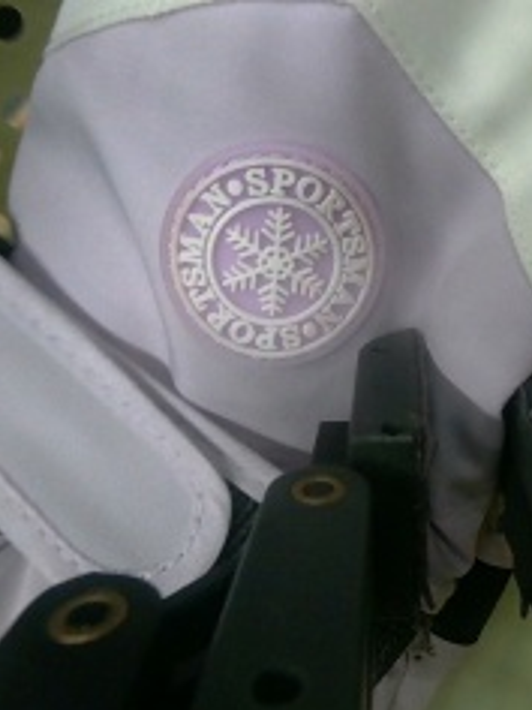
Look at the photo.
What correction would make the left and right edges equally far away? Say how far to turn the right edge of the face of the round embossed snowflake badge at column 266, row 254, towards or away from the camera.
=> Turn it 7° away from the camera.
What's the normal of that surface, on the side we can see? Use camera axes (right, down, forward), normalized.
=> [-0.12, 0.18, -0.98]
